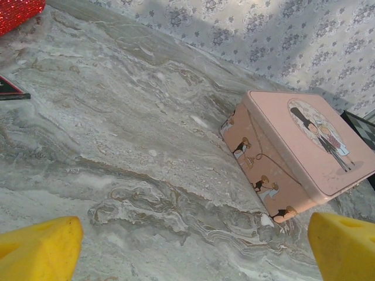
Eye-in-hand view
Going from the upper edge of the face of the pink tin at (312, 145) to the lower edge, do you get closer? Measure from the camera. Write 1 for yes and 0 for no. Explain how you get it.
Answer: Normal (right, down, forward): (0.43, -0.59, -0.69)
Result: 1
